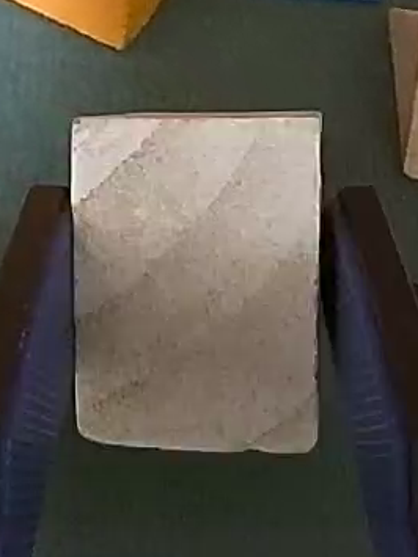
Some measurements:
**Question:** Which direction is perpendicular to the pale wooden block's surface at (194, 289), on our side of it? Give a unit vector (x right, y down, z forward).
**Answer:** x=-0.14, y=0.21, z=-0.97

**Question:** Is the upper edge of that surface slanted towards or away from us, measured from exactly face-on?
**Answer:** Towards.

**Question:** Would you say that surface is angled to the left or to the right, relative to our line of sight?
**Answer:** Left.

